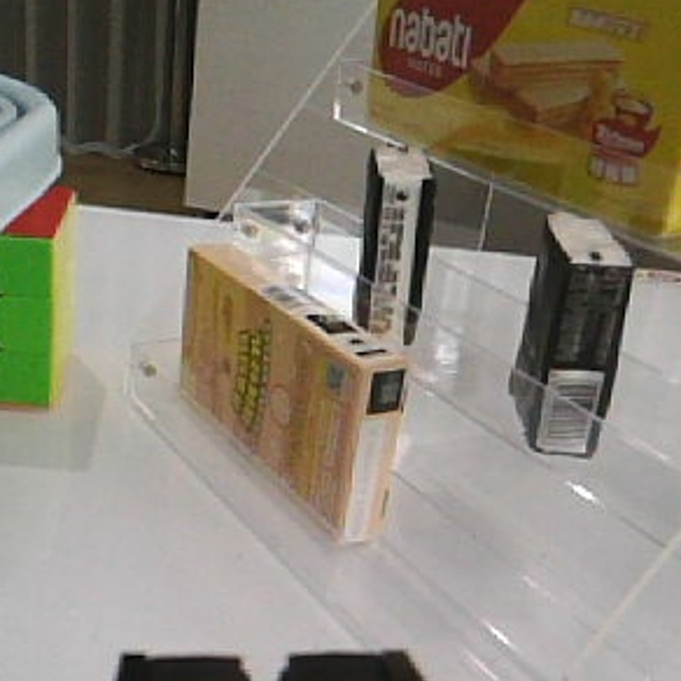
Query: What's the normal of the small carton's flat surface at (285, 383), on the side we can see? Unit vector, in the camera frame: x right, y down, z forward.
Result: (-0.82, 0.09, -0.56)
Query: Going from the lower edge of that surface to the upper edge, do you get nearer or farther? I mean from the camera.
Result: nearer
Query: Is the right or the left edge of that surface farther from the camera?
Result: the left edge
